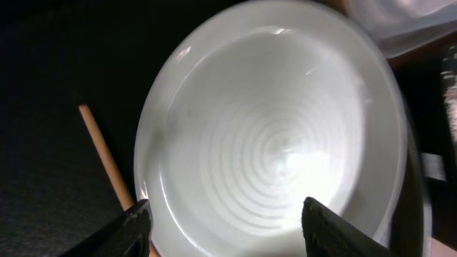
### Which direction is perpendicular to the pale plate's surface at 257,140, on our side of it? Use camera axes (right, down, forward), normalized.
[0.33, 0.05, -0.94]

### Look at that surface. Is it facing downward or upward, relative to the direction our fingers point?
Up

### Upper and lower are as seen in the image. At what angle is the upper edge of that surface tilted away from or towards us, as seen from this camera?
Towards by 7°

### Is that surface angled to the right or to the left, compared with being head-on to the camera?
Right

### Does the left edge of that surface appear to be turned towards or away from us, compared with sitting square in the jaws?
Towards

